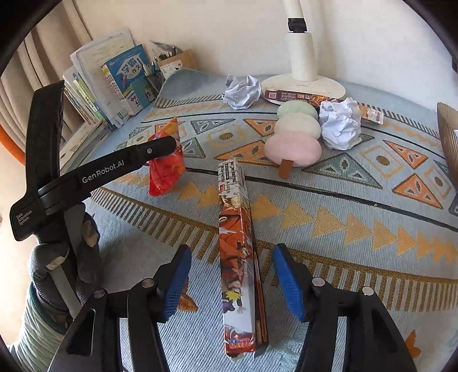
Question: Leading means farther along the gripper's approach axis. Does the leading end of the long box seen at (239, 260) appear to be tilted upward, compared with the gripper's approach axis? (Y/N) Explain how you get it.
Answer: Ends: upper (230, 159); lower (246, 358)
Axis, lower to upper (right, down, forward): x=-0.06, y=-0.78, z=0.62
Fingers: x=0.01, y=-0.16, z=0.99
Result: Y

